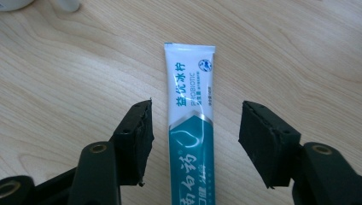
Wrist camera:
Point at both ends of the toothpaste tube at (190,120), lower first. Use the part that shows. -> (191,204) and (188,42)
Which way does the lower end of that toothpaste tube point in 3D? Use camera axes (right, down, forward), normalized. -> [0.00, 0.96, -0.27]
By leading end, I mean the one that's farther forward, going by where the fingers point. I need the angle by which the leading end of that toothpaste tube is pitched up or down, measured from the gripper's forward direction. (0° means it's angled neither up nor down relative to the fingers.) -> 56 degrees up
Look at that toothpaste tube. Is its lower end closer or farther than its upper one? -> Closer
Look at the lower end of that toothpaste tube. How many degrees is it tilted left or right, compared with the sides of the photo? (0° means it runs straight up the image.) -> 1 degree right
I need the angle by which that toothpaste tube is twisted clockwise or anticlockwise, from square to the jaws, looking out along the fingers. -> 0 degrees
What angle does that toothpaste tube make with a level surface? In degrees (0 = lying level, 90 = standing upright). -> 5 degrees
